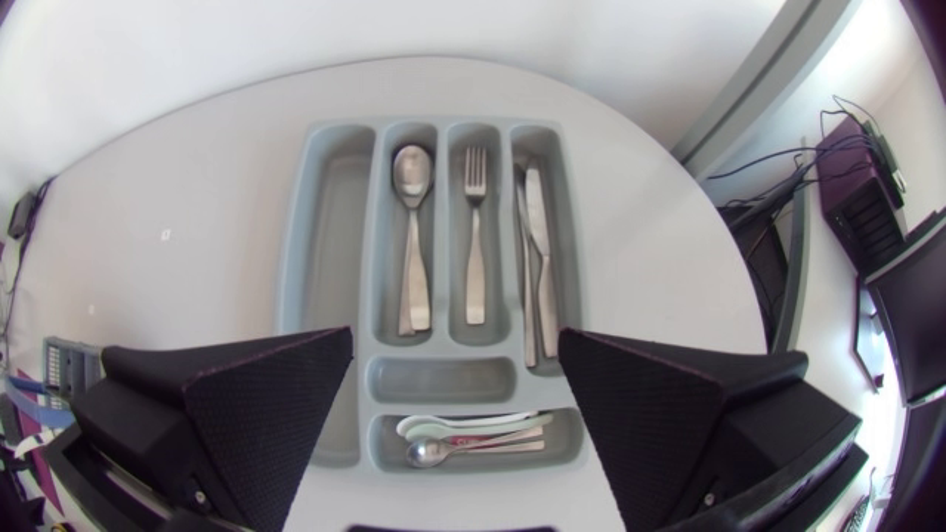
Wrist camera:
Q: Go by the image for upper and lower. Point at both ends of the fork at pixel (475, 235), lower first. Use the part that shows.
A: (475, 324) and (475, 147)
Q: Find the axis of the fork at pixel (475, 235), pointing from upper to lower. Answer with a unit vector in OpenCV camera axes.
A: (-0.01, 0.98, -0.22)
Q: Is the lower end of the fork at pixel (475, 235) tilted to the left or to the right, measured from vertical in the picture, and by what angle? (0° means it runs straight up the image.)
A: 0 deg
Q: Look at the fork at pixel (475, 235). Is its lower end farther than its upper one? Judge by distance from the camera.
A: no
